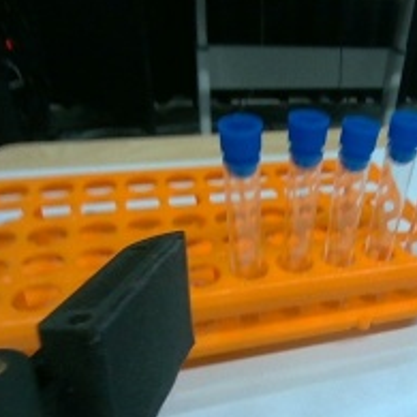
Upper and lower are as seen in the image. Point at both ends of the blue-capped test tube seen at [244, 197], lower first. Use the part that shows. [246, 277] and [242, 114]
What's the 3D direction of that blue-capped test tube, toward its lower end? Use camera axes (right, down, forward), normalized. (0.07, 0.75, 0.65)
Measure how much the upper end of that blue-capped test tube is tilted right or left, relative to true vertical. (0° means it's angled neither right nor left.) 1 degree left
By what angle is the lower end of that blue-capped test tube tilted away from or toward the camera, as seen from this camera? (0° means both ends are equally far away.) 41 degrees away from the camera
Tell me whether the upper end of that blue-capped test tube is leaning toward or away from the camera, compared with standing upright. Toward the camera
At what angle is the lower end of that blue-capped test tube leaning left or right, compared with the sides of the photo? 1 degree right
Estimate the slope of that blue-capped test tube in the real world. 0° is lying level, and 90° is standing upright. 81 degrees
